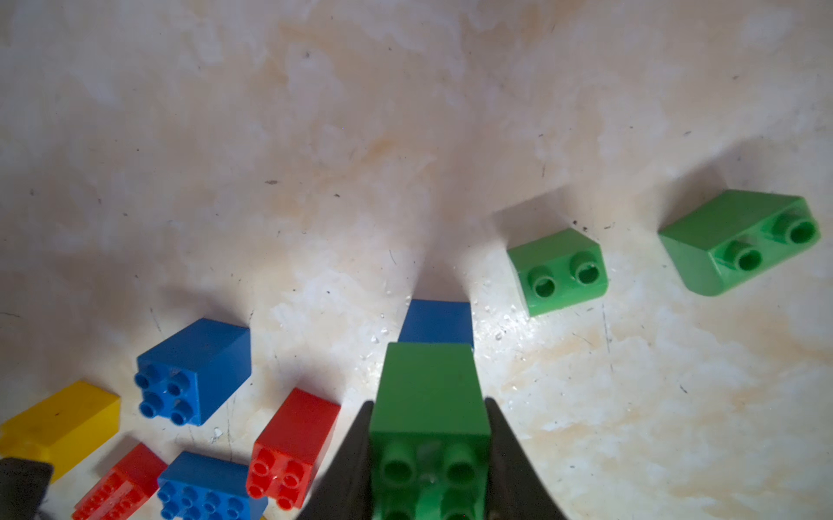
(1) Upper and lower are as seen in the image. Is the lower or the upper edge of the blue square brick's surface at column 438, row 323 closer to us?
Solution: the lower edge
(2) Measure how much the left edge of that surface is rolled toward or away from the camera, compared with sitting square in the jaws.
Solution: toward the camera by 1 degree
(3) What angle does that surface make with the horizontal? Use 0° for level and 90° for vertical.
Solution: 83 degrees
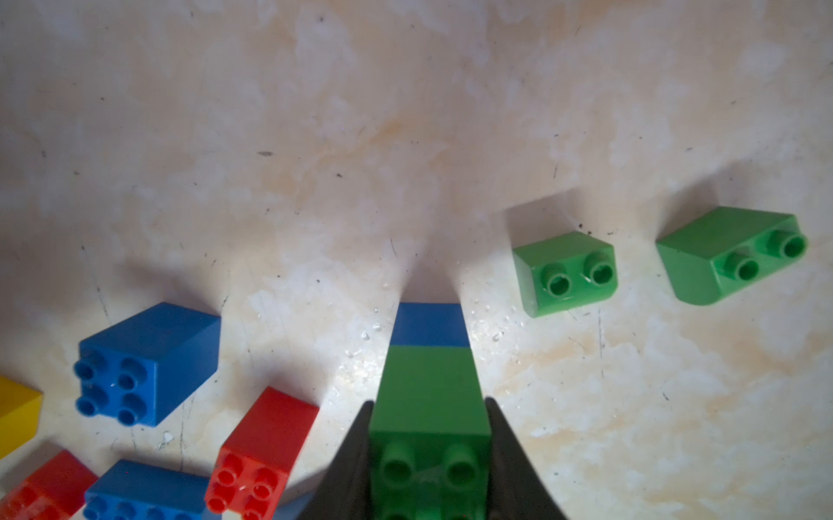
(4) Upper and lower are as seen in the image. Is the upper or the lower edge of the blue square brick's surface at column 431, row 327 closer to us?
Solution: the lower edge
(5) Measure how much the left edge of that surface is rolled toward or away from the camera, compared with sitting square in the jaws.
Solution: toward the camera by 1 degree
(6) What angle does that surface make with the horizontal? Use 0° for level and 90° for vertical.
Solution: 90 degrees
